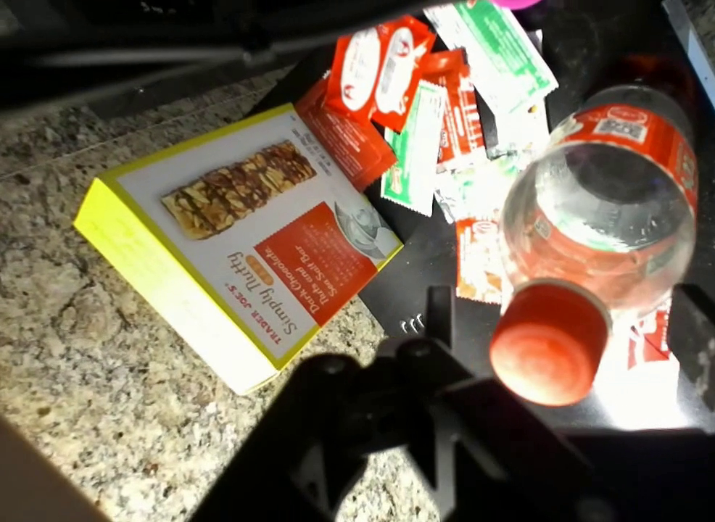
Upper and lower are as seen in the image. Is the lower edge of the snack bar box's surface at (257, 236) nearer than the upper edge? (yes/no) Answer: Yes
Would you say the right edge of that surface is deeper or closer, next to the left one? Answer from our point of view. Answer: Deeper
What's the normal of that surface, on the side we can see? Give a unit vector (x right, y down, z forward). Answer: [0.59, -0.42, -0.69]
